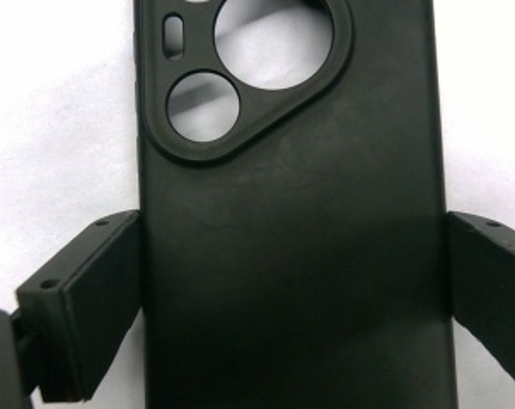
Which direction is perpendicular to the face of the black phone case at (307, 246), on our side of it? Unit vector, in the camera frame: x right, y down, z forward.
(0.00, -0.03, -1.00)

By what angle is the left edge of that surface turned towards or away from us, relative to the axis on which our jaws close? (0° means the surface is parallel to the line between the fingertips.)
0 deg.

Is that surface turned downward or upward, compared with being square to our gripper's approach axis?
Up.

